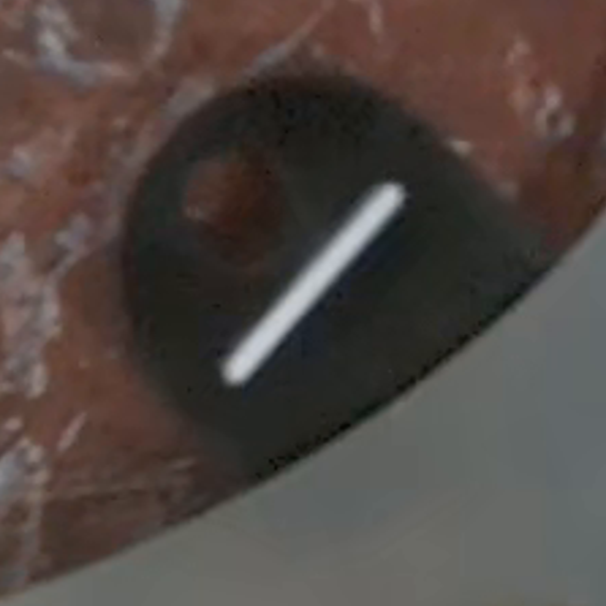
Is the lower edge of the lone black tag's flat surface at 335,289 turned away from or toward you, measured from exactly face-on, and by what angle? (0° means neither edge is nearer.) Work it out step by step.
Normal (right, down, forward): x=-0.08, y=-0.15, z=-0.99
Result: Toward me by 9 degrees.

